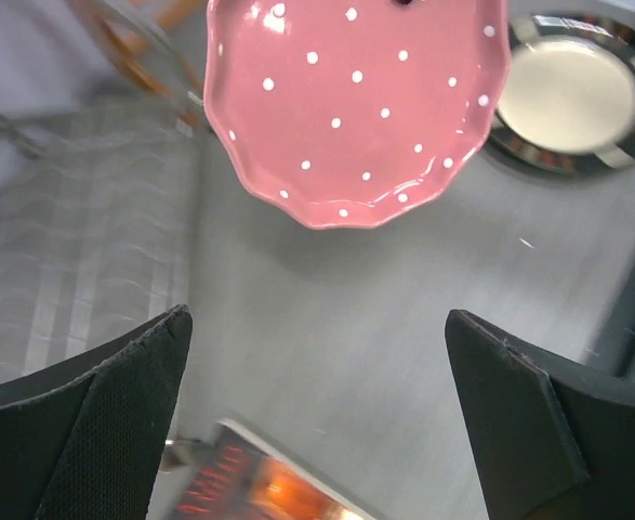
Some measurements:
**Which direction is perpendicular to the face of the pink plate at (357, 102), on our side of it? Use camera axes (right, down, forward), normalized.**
x=0.25, y=0.42, z=-0.87

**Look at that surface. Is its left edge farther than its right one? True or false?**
False

